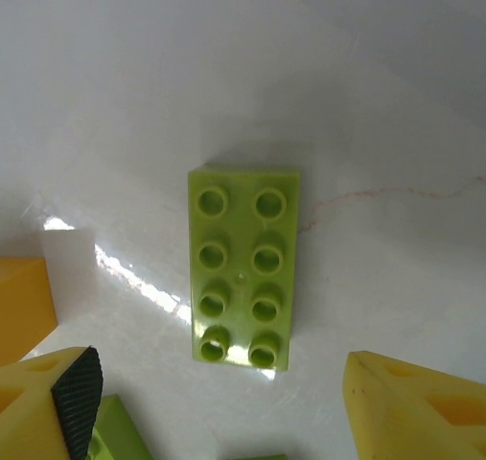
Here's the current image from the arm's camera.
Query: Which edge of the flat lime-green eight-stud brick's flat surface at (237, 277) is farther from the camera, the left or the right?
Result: left
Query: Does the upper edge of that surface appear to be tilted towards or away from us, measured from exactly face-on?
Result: towards
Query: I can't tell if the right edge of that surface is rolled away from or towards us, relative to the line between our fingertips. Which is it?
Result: towards
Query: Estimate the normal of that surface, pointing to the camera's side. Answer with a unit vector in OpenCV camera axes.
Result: (-0.12, 0.27, -0.96)
